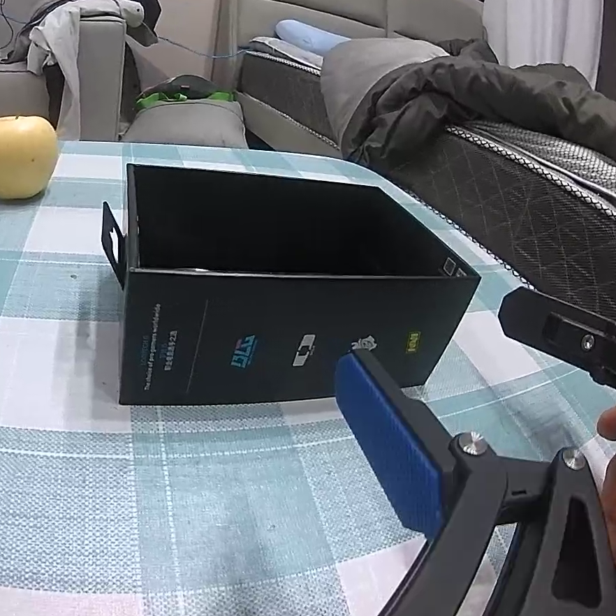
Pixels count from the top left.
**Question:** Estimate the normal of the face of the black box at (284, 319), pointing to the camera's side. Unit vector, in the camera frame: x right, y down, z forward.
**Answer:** x=0.35, y=0.60, z=-0.72

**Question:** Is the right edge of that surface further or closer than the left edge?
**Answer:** Further

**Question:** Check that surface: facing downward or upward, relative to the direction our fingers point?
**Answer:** Downward

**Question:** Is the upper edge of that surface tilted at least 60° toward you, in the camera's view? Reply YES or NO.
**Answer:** NO

